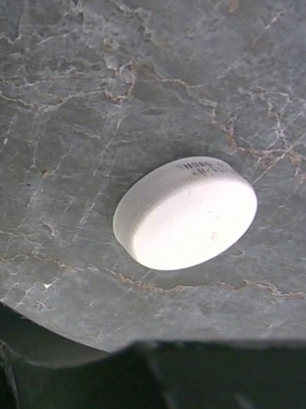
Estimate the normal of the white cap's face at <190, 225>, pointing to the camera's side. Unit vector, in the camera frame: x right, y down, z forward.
x=0.46, y=0.58, z=-0.67

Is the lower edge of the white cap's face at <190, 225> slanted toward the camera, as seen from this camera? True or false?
False

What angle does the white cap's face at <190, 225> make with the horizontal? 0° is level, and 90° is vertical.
2 deg

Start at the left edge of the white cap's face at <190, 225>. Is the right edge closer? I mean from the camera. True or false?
False

